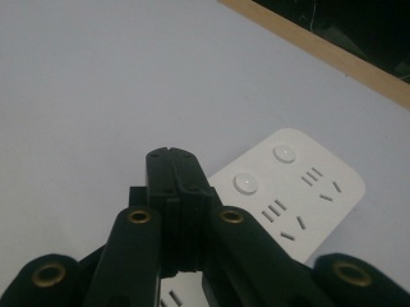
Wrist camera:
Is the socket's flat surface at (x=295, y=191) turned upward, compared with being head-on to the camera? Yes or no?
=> Yes
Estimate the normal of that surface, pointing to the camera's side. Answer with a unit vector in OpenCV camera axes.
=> (0.26, -0.61, -0.74)
